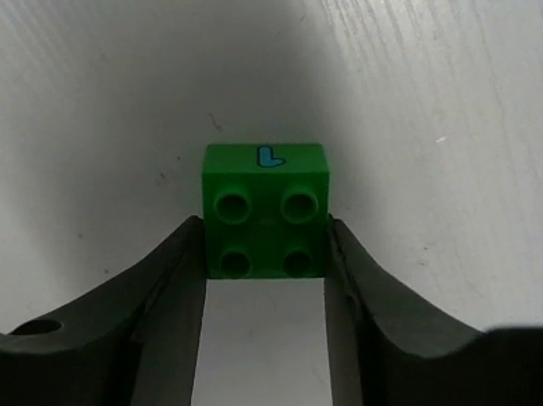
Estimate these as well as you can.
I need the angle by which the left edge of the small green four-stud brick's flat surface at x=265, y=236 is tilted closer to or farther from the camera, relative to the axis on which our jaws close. 3° closer
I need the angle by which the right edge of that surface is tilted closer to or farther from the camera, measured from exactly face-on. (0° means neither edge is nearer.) 0°
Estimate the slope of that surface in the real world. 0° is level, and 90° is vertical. 2°
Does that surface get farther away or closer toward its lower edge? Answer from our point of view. farther away
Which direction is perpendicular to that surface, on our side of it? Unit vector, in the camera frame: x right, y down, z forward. [0.01, 0.42, -0.91]
